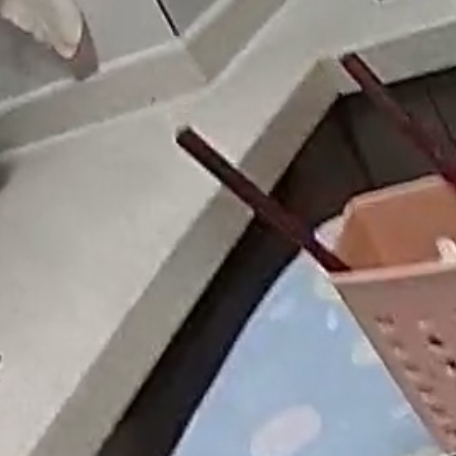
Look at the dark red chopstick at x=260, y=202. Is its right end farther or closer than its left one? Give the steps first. Ends: right x=346, y=273; left x=177, y=130
Axis, left to right (right, down, forward): (0.75, 0.60, 0.28)
Result: farther
